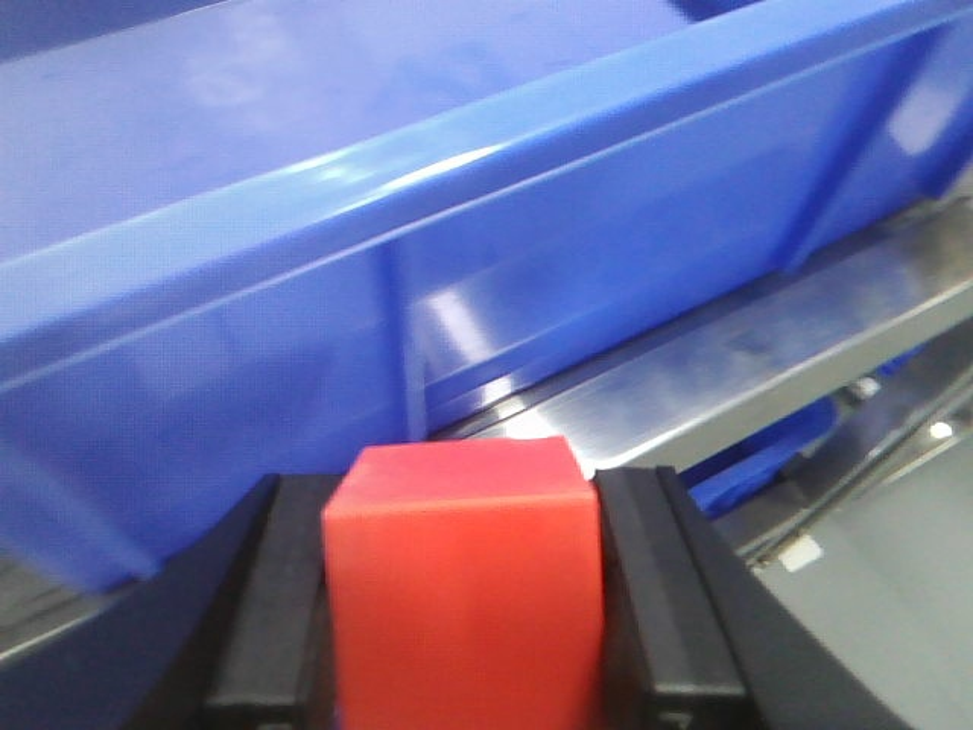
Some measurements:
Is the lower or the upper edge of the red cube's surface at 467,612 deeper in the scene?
lower

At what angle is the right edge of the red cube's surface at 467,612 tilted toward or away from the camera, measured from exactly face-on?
4° away

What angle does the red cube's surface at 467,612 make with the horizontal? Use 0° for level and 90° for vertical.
45°

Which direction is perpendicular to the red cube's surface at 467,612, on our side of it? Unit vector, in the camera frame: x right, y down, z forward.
(0.09, 0.20, -0.97)

